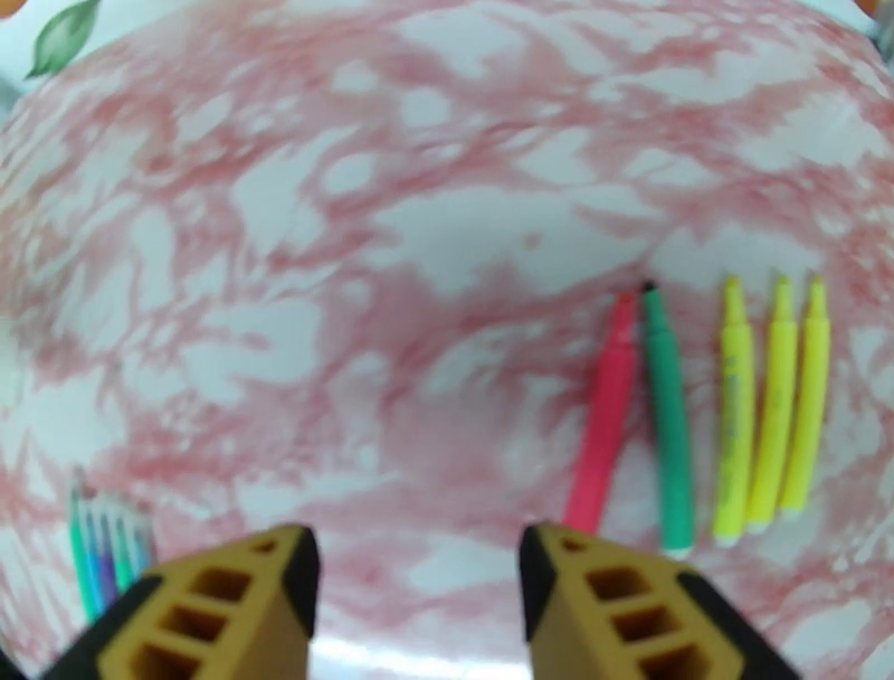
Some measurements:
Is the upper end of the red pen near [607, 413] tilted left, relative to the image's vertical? no
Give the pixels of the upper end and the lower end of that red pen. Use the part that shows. [628, 293] and [577, 530]
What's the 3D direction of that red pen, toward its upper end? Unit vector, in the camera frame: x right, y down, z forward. x=0.25, y=-0.95, z=0.18
